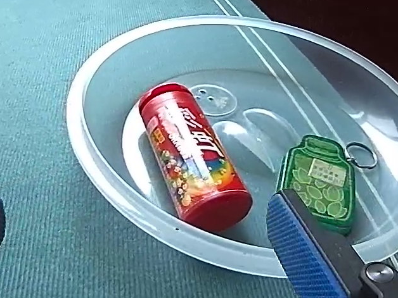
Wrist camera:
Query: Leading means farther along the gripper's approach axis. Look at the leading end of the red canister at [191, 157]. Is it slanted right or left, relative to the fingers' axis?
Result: left
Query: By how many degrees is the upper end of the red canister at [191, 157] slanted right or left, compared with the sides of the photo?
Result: 24° left
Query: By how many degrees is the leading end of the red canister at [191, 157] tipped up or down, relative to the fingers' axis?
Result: 22° up
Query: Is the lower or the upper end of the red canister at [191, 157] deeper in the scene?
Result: upper
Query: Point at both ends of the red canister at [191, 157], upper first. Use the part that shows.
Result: [158, 85] and [223, 230]
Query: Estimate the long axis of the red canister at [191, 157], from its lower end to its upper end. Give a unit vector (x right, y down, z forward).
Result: x=-0.33, y=-0.70, z=0.64
